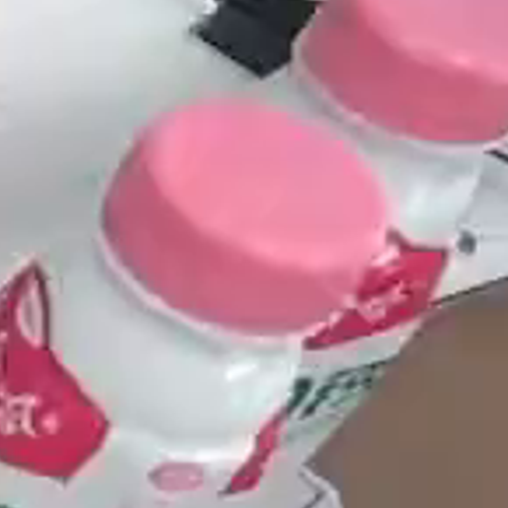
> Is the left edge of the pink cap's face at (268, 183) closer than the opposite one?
yes
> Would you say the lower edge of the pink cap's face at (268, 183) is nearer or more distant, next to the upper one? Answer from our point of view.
nearer
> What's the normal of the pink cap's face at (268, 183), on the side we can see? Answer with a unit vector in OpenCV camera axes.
(0.41, -0.65, -0.64)
